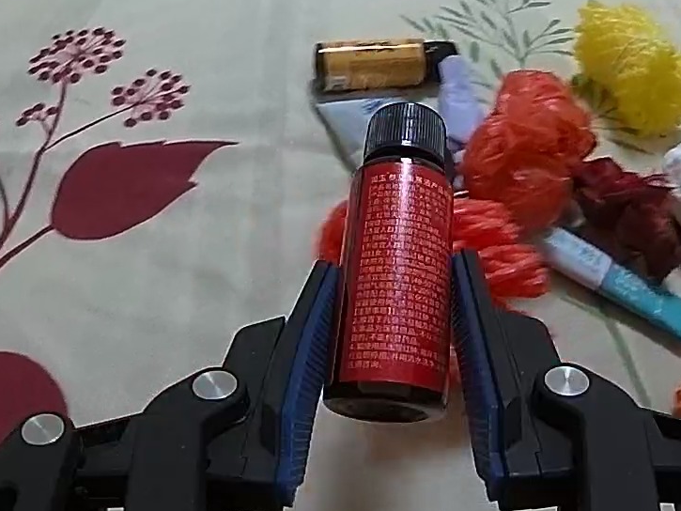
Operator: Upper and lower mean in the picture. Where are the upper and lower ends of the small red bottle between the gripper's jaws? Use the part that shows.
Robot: <410, 102> and <386, 422>
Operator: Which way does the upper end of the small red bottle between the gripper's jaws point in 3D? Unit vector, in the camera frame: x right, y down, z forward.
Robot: [0.12, -0.87, 0.47]
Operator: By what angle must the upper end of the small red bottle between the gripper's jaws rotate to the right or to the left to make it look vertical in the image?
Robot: Turn it left by 4 deg.
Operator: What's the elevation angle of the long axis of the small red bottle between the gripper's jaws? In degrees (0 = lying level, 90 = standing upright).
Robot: 6 deg.
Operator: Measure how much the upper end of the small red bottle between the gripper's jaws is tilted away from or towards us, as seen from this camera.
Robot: Away by 31 deg.
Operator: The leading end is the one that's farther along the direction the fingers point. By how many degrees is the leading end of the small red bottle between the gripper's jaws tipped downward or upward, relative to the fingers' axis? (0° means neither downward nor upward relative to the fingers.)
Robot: Up by 34 deg.
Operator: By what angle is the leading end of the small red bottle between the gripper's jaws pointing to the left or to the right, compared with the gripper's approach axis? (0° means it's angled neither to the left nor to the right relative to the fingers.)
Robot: Right by 5 deg.
